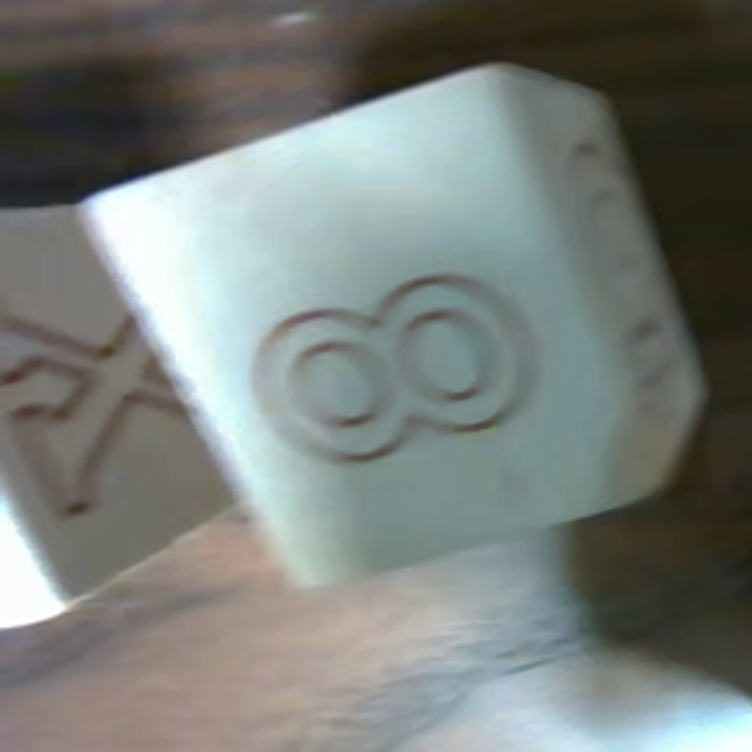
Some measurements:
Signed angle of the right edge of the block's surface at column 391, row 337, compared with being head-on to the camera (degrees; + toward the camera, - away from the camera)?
27
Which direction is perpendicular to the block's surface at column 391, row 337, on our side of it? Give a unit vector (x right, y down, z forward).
x=-0.46, y=0.20, z=-0.87
